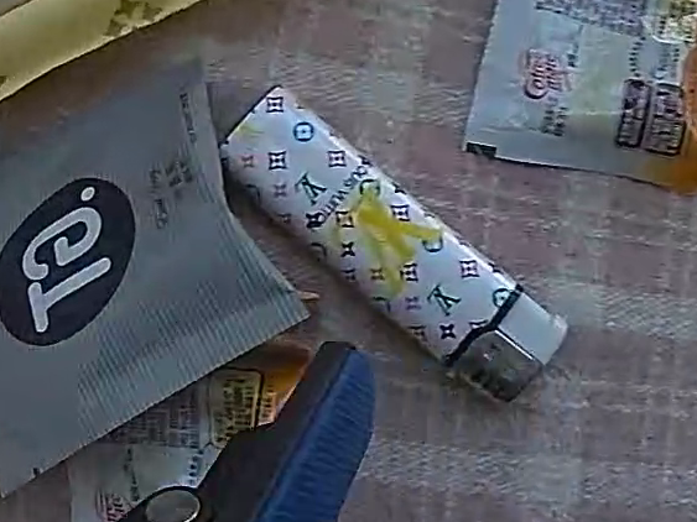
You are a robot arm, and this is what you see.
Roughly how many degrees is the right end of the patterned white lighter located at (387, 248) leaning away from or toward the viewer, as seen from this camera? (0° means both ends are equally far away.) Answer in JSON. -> {"direction": "toward", "degrees": 3}
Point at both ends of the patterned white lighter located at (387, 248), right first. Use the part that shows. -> (536, 381) and (245, 110)
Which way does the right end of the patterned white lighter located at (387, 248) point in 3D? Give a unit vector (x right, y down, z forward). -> [0.73, 0.68, -0.08]
